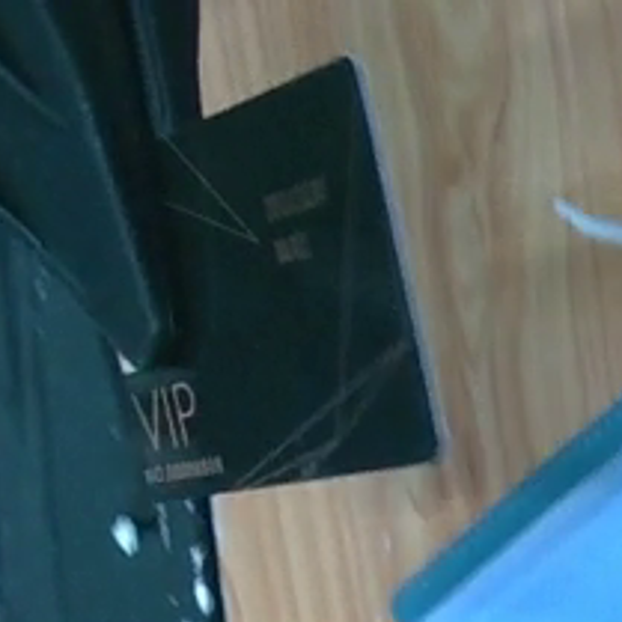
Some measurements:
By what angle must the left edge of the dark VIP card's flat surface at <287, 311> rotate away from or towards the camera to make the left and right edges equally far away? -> Turn it towards the camera by 55°
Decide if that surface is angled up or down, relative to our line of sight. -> Down
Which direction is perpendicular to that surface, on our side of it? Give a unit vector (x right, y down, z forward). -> x=-0.80, y=0.08, z=-0.59
